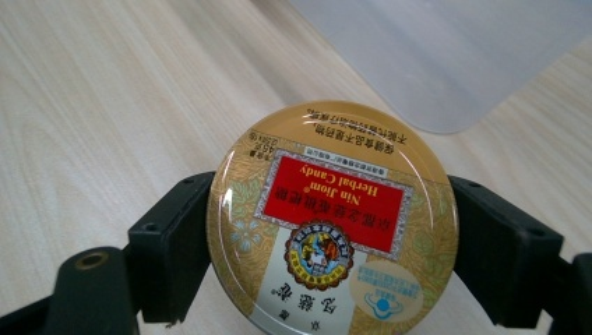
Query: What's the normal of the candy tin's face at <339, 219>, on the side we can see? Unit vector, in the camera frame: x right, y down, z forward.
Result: [-0.01, -0.20, -0.98]
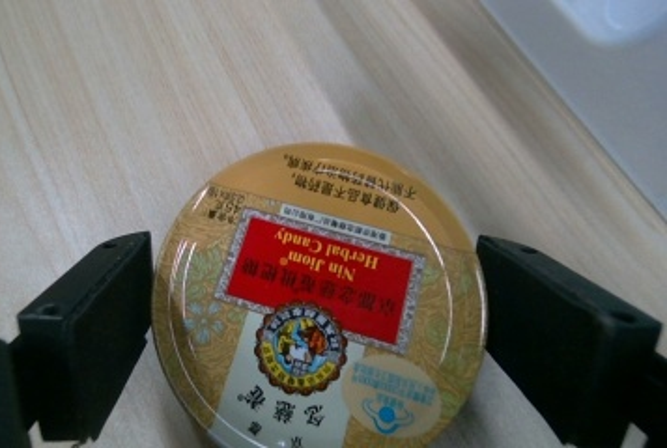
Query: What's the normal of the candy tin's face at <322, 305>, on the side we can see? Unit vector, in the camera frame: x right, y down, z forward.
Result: [0.11, -0.30, -0.95]
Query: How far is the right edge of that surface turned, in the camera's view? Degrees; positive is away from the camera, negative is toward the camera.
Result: 5
